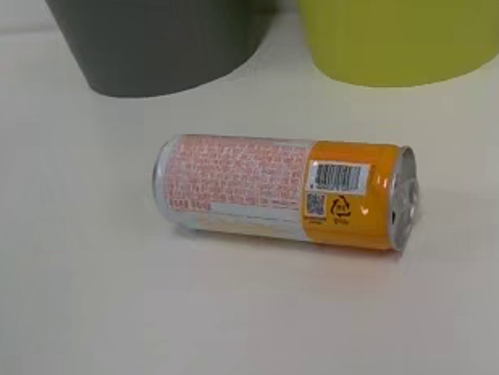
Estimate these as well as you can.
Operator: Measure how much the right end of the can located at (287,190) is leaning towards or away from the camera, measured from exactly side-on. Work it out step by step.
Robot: Ends: right (417,202); left (154,179)
Axis, left to right (right, down, forward): x=0.89, y=0.07, z=-0.45
Result: 24 degrees towards the camera
